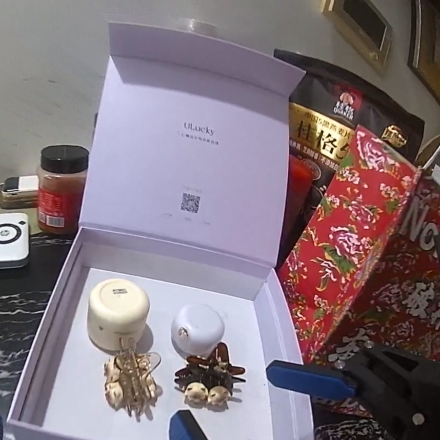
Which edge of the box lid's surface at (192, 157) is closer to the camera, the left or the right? left
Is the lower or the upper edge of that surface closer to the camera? lower
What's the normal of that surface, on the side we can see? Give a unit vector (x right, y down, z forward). x=0.28, y=-0.11, z=-0.95
